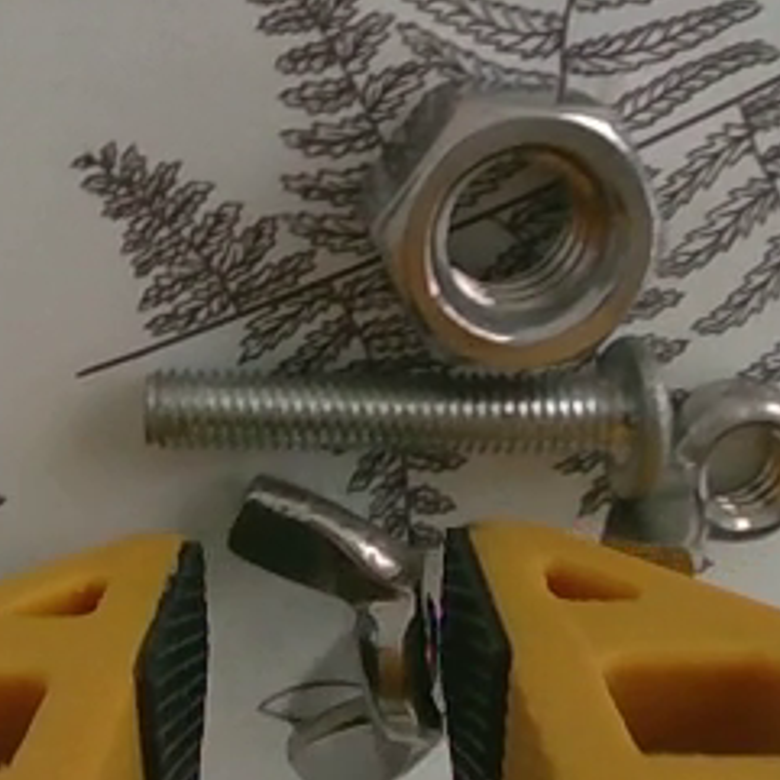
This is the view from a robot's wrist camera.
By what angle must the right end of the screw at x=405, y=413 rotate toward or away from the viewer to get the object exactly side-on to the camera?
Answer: turn it toward the viewer by 8 degrees
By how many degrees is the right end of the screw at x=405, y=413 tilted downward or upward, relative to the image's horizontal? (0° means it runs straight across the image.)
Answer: down by 1 degree
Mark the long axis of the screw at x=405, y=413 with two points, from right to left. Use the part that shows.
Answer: x=672, y=416 and x=146, y=409
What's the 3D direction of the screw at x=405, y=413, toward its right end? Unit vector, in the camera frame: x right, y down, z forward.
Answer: [0.99, 0.01, 0.12]
